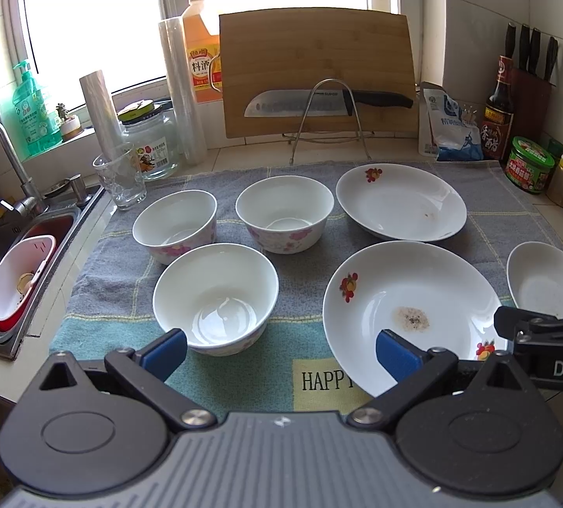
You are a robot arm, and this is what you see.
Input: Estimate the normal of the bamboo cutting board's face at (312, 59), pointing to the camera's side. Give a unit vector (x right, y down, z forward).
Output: [-0.01, 0.36, -0.93]
